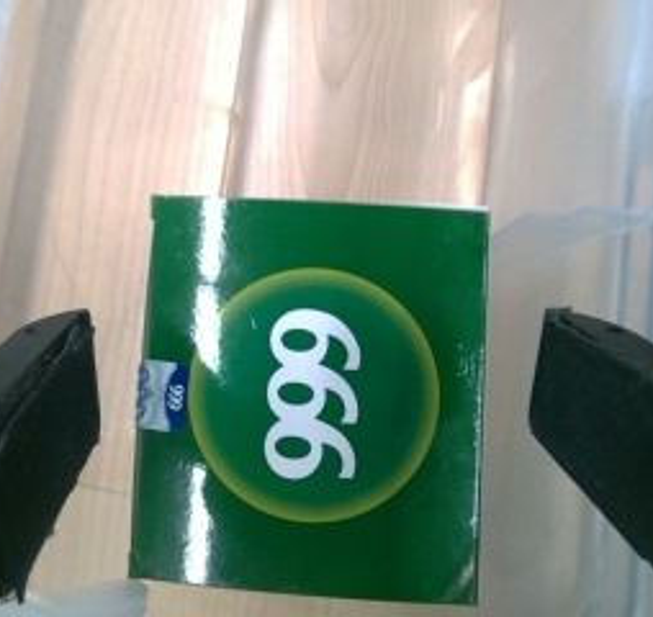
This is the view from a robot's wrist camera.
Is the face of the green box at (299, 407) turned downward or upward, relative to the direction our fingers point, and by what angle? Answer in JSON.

{"direction": "up", "degrees": 21}

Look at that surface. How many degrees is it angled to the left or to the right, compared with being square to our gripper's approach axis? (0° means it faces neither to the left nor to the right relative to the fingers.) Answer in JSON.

{"direction": "left", "degrees": 6}

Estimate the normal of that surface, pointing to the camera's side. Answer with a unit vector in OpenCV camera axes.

(0.03, -0.07, -1.00)

